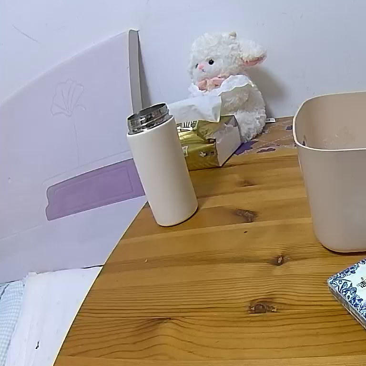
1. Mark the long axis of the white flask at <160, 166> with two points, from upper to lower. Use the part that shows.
<143, 108> and <181, 223>
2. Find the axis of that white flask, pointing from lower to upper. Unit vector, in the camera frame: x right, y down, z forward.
[-0.32, -0.86, -0.40]
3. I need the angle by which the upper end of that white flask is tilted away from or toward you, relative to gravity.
toward by 1 degree
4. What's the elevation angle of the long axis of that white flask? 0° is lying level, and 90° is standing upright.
88 degrees
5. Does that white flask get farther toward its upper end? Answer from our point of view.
no
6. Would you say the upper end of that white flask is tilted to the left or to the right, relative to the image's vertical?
left
